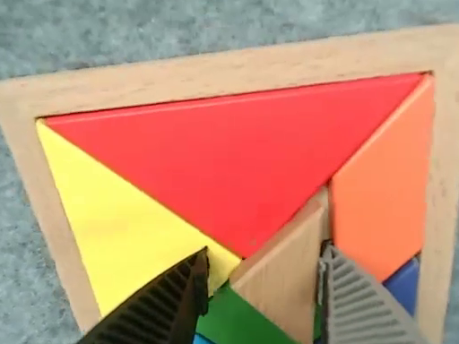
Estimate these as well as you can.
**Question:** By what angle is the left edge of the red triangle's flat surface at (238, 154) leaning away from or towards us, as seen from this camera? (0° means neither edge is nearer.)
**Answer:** Away by 1 degree

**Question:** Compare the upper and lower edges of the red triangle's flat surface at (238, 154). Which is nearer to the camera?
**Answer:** Upper

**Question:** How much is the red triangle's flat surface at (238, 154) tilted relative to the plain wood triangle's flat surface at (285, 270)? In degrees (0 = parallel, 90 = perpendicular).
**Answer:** 4 degrees

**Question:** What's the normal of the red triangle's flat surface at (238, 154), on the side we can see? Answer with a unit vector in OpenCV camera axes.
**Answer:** x=-0.04, y=0.38, z=-0.93

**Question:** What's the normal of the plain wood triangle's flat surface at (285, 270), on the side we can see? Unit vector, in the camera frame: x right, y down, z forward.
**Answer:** x=-0.02, y=0.31, z=-0.95

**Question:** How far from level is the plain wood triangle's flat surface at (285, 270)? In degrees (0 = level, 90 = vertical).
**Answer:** 4 degrees

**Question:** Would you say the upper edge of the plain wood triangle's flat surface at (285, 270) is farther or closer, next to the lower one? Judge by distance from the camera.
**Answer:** Closer

